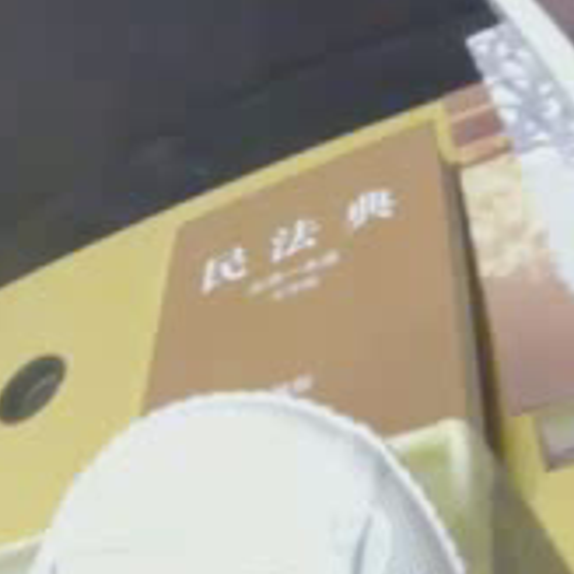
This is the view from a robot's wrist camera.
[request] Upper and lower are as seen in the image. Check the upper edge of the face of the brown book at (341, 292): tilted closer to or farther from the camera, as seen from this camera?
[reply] Farther
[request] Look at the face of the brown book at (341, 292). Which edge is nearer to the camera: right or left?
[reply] Right
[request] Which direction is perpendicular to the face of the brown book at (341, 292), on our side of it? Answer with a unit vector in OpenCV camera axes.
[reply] (-0.51, -0.68, -0.53)
